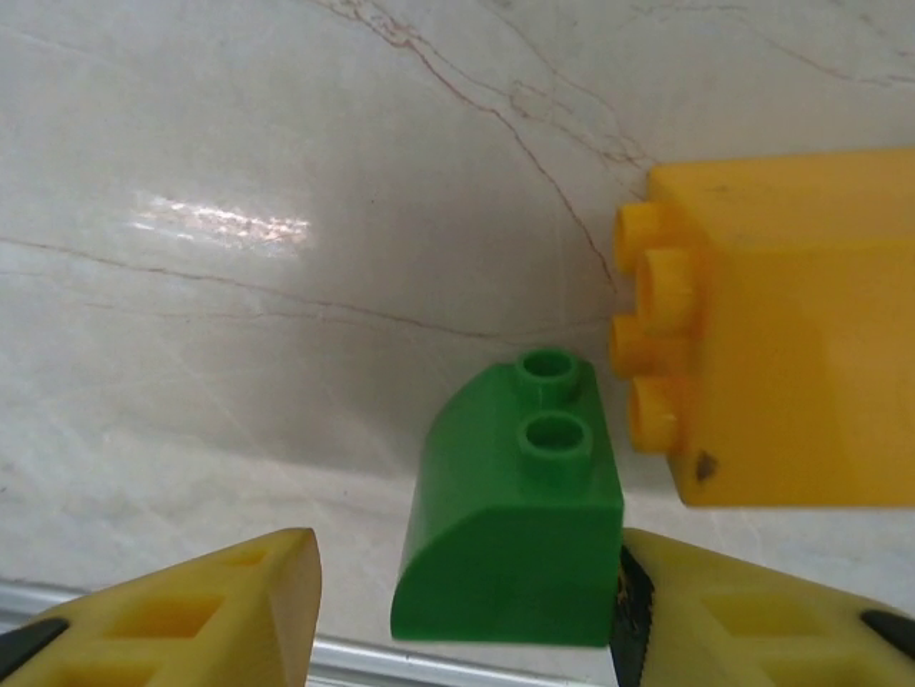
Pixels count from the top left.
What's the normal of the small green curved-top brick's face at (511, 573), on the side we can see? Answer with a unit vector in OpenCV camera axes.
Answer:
x=-0.09, y=0.44, z=-0.89
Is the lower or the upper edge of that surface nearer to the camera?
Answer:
Upper.
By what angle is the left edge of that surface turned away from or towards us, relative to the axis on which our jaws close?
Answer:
5 degrees away.
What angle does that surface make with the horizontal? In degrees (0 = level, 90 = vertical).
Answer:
4 degrees.
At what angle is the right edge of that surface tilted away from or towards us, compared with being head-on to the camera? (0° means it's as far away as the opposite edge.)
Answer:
2 degrees towards.
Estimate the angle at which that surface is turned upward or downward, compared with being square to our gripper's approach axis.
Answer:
0 degrees.
